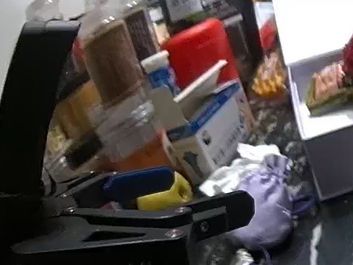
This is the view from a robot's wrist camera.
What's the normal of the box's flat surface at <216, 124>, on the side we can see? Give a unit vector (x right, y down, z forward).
[0.68, -0.18, -0.71]
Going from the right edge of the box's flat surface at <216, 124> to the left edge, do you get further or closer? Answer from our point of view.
Closer
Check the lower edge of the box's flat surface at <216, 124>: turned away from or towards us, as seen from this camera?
Towards
